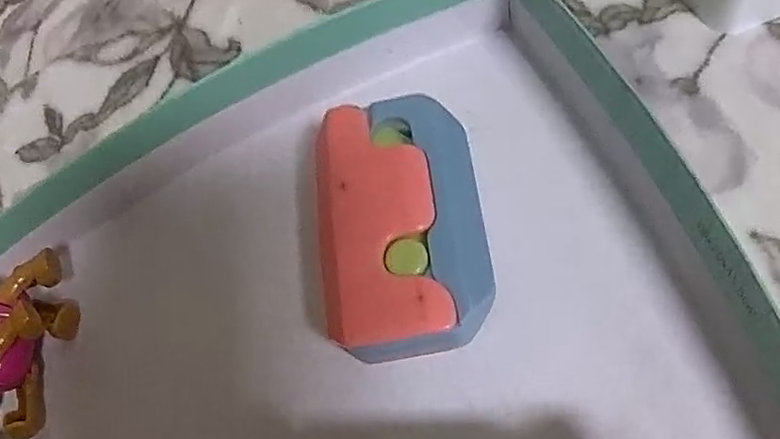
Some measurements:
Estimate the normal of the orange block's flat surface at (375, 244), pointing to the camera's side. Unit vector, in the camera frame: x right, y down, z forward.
x=-0.16, y=-0.45, z=-0.88

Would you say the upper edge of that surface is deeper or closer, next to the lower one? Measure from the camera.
Deeper

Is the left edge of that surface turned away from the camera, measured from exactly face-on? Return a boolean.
True

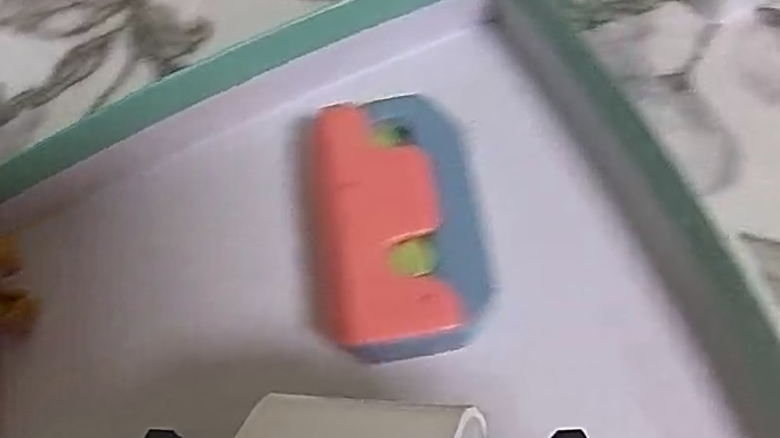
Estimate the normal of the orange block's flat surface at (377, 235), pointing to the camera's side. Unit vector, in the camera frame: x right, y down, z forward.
x=-0.06, y=-0.44, z=-0.90

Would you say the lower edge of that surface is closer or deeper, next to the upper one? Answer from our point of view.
Closer

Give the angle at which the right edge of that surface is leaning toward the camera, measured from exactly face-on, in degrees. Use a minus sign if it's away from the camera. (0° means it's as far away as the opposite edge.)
5

